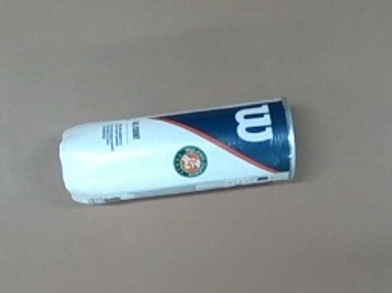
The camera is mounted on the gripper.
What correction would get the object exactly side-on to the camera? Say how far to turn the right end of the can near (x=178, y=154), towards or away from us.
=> turn it away from us by 5 degrees
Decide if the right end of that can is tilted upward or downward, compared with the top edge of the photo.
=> up
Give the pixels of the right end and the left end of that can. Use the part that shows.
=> (x=294, y=137) and (x=62, y=172)
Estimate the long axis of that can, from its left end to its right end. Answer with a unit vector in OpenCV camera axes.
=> x=0.99, y=-0.14, z=-0.05
